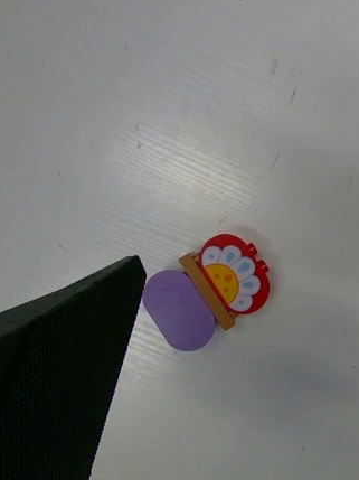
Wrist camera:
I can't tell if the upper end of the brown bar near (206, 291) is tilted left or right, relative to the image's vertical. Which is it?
left
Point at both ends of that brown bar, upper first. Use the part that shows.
(183, 255) and (230, 328)
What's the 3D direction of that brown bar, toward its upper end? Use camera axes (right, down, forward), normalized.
[-0.53, -0.84, 0.07]
